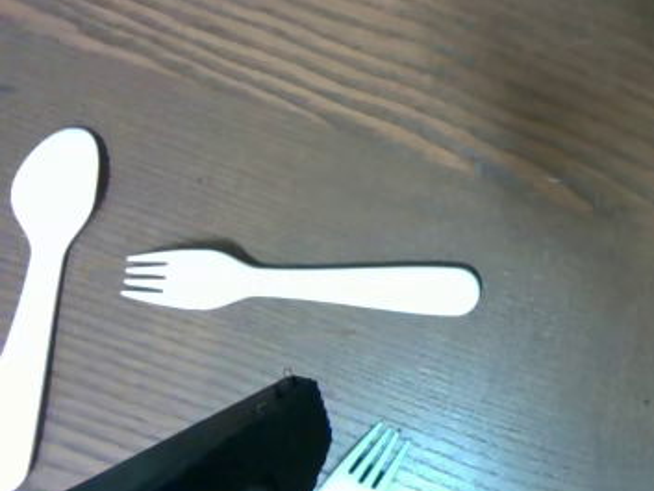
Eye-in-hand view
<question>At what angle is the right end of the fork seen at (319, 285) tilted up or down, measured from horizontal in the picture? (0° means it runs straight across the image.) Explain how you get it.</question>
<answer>Ends: right (479, 291); left (123, 278)
Result: Down by 2°.</answer>
